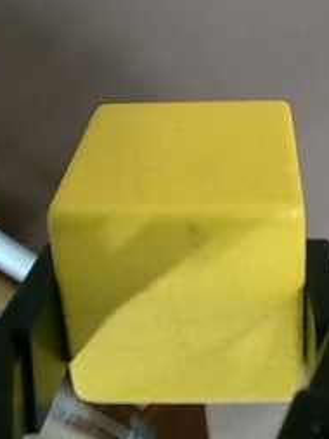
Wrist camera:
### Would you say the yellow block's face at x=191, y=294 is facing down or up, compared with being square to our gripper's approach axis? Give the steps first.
Normal (right, down, forward): x=-0.15, y=0.53, z=-0.84
Fingers: x=0.08, y=-0.38, z=0.92
Result: Down

